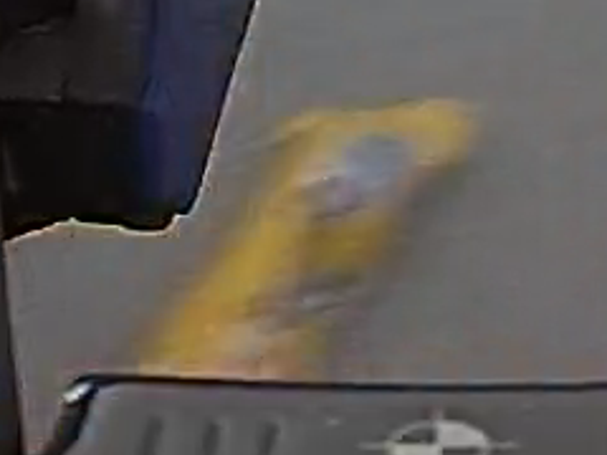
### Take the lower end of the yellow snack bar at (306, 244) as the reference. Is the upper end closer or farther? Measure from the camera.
farther

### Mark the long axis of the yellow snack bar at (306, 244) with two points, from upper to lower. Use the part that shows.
(442, 85) and (168, 400)

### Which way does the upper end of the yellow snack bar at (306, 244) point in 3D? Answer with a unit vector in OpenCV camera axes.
(0.40, -0.47, 0.78)

